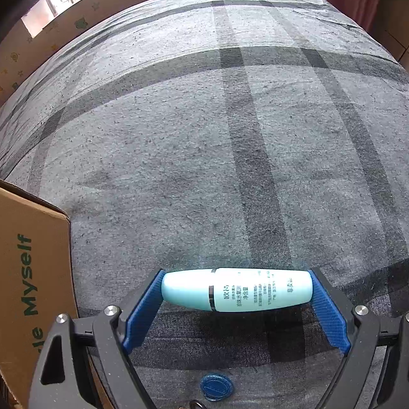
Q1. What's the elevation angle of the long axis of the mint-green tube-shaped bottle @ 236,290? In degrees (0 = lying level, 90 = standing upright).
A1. 0°

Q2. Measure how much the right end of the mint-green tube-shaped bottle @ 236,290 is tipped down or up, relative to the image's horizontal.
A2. 0°

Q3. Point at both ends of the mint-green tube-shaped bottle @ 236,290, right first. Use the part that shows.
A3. 312,287 and 161,287

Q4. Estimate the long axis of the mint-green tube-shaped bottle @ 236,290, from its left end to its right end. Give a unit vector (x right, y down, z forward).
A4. [0.98, -0.02, -0.20]

